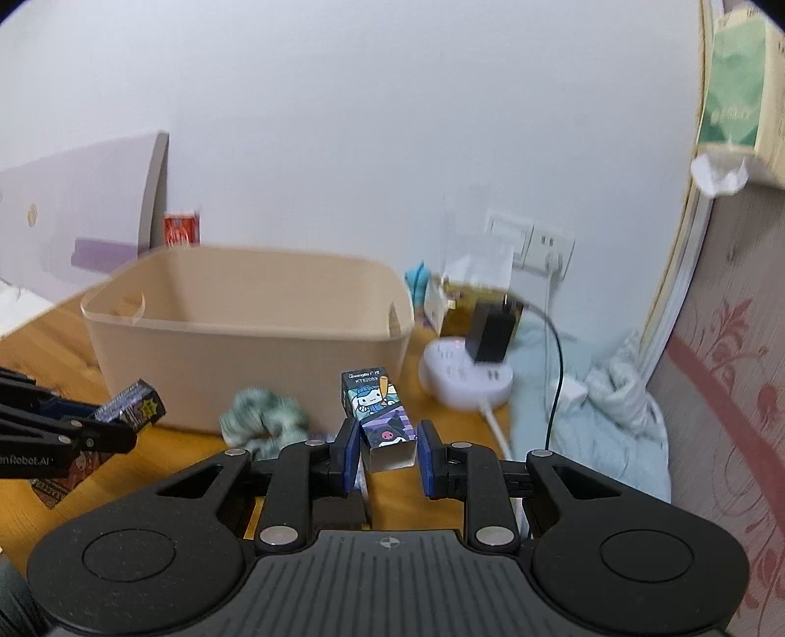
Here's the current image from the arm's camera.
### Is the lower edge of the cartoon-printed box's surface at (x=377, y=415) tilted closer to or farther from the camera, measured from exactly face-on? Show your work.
Normal (right, down, forward): [-0.01, -0.83, -0.56]
Result: closer

